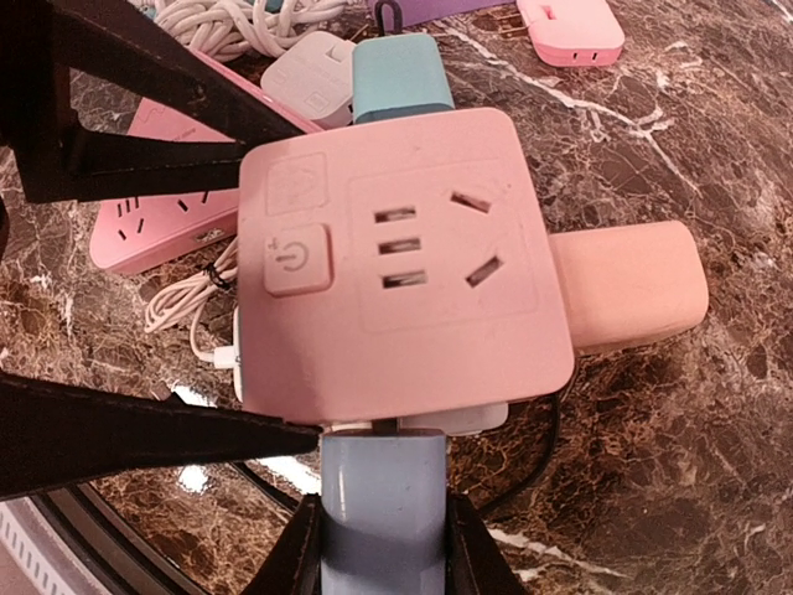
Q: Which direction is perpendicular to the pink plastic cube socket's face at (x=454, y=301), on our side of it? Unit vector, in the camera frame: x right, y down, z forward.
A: [-0.08, -0.26, -0.96]
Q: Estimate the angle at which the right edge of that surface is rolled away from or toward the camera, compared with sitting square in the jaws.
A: 6° toward
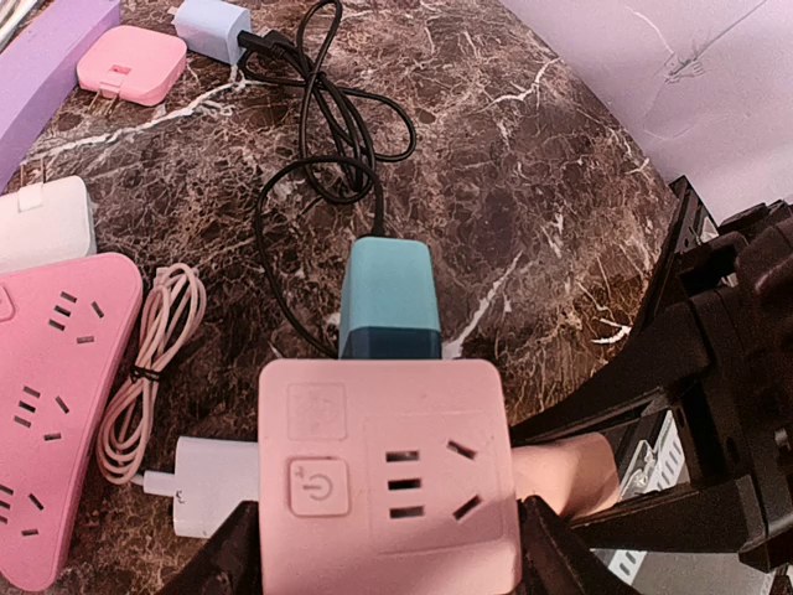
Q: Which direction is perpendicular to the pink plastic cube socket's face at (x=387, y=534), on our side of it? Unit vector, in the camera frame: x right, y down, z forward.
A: [0.25, -0.46, -0.85]
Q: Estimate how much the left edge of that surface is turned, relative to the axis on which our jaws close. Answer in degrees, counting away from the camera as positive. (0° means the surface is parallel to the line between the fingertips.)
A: -14
